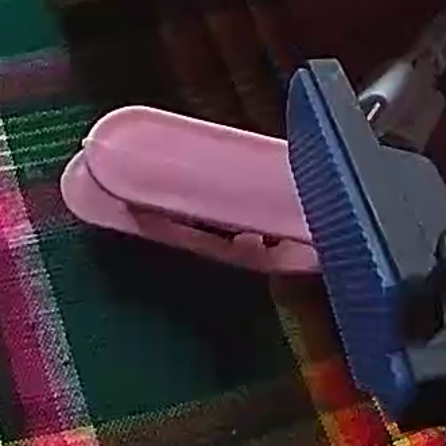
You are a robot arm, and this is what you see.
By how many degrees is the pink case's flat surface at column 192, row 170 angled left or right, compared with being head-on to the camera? right by 15 degrees
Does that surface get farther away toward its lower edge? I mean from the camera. no
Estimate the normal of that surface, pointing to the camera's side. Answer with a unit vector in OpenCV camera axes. x=0.27, y=-0.34, z=-0.90
